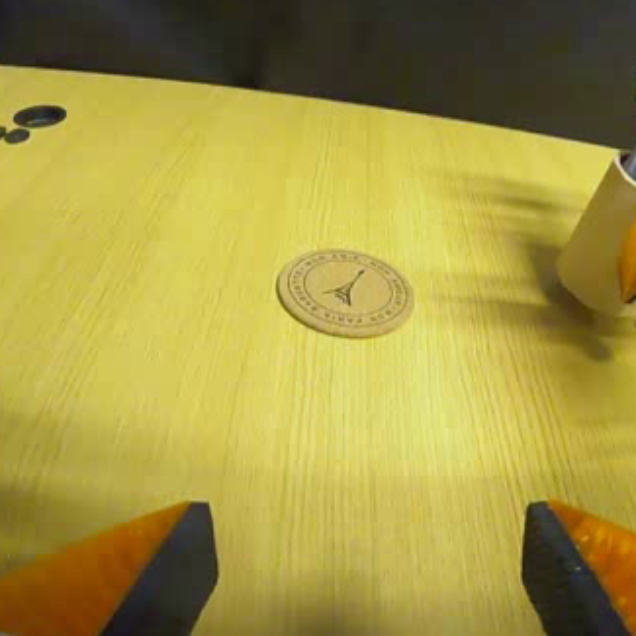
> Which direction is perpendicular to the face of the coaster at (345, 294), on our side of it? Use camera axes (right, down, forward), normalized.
x=0.10, y=-0.71, z=-0.70
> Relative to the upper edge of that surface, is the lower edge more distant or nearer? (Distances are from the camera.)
Nearer.
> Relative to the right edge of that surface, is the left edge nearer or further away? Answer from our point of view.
Nearer.
